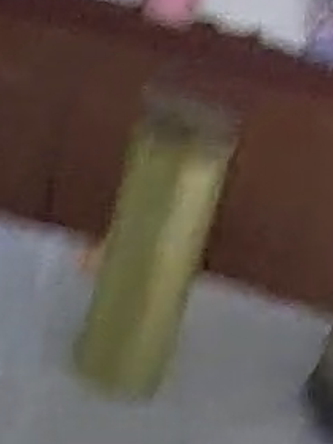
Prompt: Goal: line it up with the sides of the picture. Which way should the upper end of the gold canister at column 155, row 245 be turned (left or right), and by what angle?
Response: turn it left by 14°

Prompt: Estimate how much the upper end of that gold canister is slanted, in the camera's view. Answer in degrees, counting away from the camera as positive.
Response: -22

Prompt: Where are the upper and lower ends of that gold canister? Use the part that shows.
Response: column 189, row 99 and column 114, row 391

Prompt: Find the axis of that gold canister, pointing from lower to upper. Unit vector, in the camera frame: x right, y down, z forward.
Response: x=0.27, y=-0.90, z=-0.34

